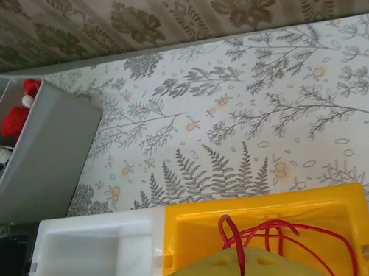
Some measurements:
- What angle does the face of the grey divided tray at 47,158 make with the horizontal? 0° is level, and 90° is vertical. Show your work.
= Normal (right, down, forward): [0.83, 0.11, -0.55]
Up: [-0.53, -0.34, -0.78]
Result: 87 degrees
